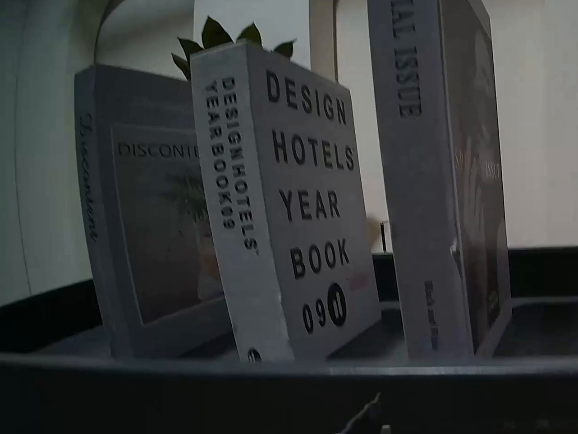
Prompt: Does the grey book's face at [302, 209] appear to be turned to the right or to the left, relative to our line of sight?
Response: right

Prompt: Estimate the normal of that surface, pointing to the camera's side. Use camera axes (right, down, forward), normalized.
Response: x=0.83, y=-0.11, z=-0.54

